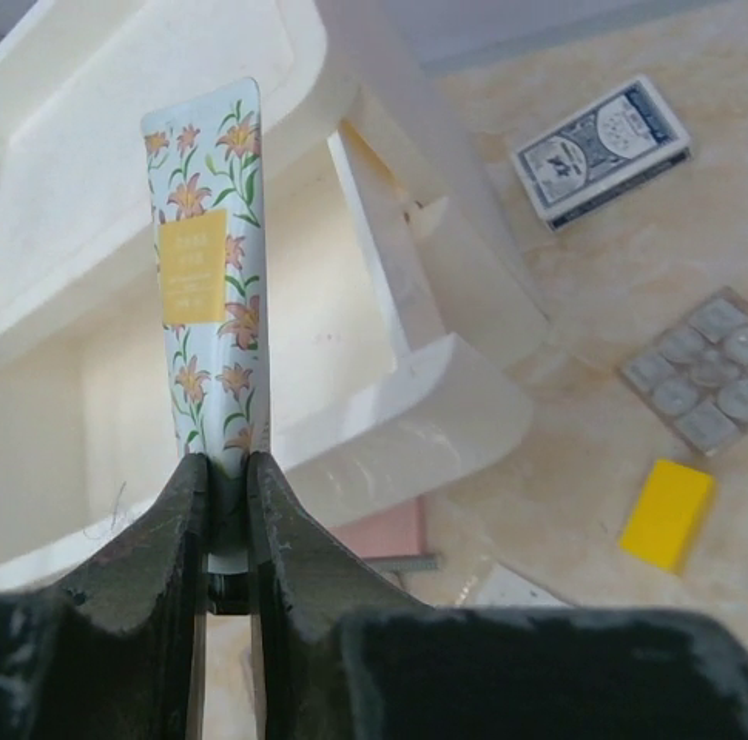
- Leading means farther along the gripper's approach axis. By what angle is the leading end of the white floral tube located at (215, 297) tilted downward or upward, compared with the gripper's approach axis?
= 38 degrees up
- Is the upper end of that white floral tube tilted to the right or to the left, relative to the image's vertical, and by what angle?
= 5 degrees left
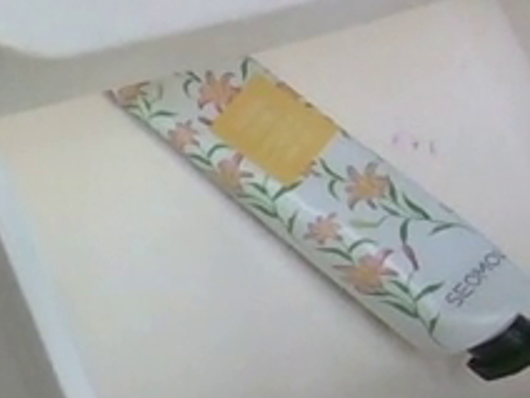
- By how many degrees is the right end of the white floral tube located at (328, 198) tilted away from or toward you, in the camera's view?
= 10 degrees away
